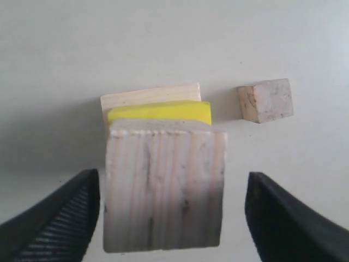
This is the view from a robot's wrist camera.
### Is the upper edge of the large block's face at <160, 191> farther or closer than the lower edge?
closer

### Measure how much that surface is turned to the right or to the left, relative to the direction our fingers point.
to the right by 9 deg

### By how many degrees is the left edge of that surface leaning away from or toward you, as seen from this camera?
toward me by 6 deg

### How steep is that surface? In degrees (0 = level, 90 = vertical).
2 deg

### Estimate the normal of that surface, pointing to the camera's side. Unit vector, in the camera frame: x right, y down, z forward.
[0.15, 0.12, -0.98]

